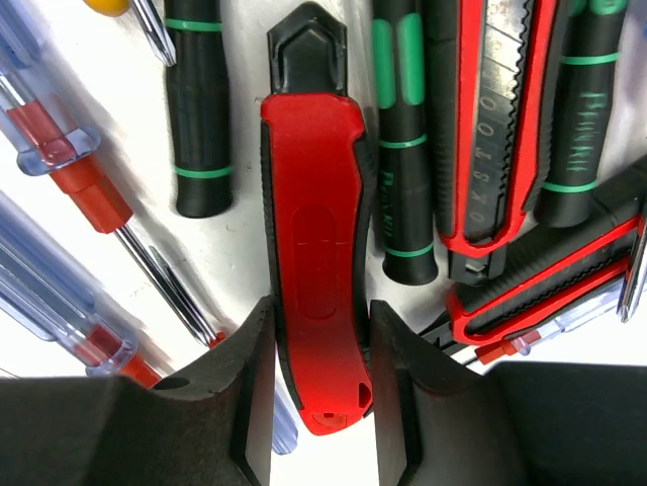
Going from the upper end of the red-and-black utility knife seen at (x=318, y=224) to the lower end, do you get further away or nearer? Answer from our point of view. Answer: Further away.
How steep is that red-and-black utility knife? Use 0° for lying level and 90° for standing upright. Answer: 6 deg.
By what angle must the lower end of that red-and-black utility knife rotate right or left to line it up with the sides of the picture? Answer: Turn it 3 deg left.
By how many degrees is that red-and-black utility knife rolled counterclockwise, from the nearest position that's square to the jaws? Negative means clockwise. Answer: 2
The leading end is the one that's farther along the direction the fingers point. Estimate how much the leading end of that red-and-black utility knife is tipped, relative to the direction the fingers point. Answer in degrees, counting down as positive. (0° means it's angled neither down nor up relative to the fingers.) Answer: -71
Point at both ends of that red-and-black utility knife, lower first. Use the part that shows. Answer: (x=329, y=434) and (x=306, y=2)
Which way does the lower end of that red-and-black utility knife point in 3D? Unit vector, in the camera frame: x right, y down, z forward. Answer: (0.04, 0.88, 0.48)
